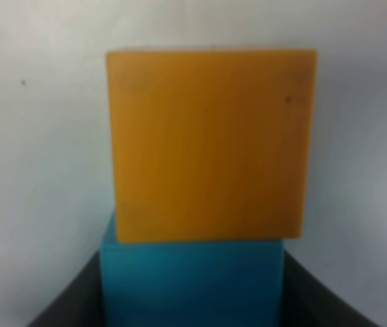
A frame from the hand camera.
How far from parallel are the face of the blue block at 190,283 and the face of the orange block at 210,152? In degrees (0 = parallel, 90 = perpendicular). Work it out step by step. Normal (right, down, forward): x=0.06, y=0.28, z=-0.96
Other normal: x=0.08, y=0.32, z=-0.94
Result: 3 degrees.
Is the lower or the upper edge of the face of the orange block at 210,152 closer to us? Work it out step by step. Normal (right, down, forward): x=0.08, y=0.32, z=-0.94
Result: The upper edge.
